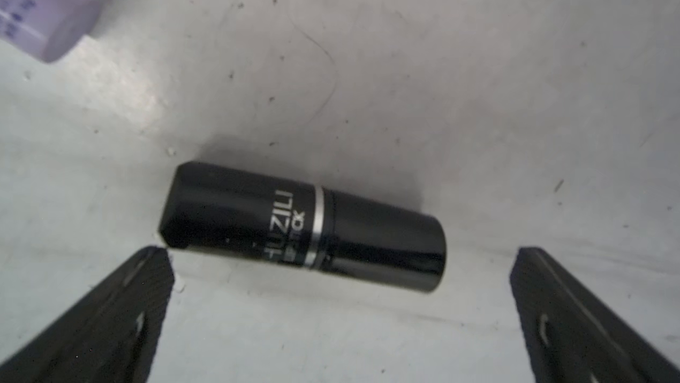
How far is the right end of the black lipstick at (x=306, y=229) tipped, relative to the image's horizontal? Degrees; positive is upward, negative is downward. -12
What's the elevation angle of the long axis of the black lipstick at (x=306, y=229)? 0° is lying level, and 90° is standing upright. 0°.
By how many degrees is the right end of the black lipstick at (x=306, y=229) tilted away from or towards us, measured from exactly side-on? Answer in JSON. {"direction": "away", "degrees": 16}
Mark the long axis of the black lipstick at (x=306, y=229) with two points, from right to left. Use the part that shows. (x=445, y=260) and (x=167, y=199)
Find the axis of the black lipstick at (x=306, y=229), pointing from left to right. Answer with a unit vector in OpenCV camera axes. (0.93, 0.21, 0.31)
